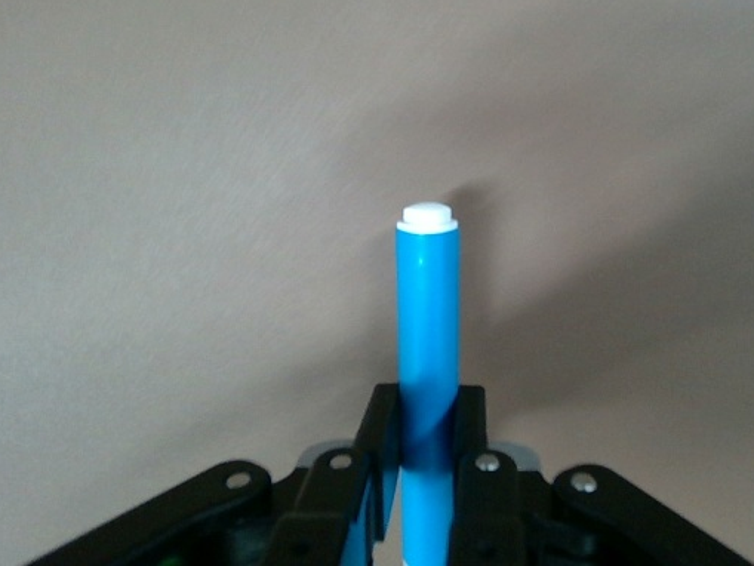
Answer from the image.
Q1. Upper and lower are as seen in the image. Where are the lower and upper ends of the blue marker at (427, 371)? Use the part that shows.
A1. (427, 565) and (428, 203)

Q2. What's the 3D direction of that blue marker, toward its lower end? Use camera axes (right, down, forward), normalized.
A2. [0.02, 0.96, 0.29]

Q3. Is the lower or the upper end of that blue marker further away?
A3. Lower.

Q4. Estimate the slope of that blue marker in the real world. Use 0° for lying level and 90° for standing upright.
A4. 1 deg.

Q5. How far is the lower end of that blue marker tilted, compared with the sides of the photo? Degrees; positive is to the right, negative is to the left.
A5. 0

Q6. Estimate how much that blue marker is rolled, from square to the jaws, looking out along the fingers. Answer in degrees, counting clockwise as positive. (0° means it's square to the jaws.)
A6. 2

